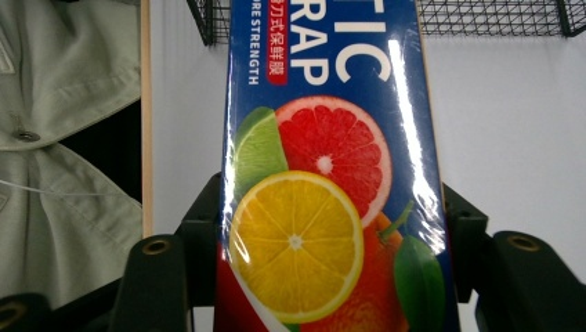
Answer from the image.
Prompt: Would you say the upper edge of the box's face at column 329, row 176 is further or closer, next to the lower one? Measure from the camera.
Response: further

